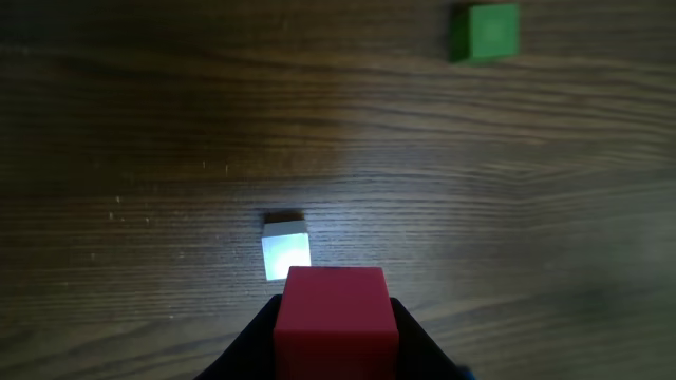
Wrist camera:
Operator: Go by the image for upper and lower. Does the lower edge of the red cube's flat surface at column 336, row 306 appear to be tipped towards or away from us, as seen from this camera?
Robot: Towards.
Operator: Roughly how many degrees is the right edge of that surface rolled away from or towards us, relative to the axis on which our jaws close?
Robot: 0 degrees.
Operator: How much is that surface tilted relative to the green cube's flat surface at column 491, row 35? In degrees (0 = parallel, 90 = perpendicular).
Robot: 79 degrees.
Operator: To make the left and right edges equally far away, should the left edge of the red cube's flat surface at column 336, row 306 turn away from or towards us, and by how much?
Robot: Turn it away from us by 4 degrees.
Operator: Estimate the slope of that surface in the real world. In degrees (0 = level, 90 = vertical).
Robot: 80 degrees.
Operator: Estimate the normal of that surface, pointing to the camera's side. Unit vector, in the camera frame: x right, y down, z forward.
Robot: (0.04, -0.94, -0.34)
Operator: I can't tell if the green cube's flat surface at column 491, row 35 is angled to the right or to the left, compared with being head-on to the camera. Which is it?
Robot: Right.
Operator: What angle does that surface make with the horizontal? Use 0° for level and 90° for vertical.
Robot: 1 degree.
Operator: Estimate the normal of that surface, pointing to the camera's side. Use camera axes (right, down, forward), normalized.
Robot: (0.14, 0.15, -0.98)
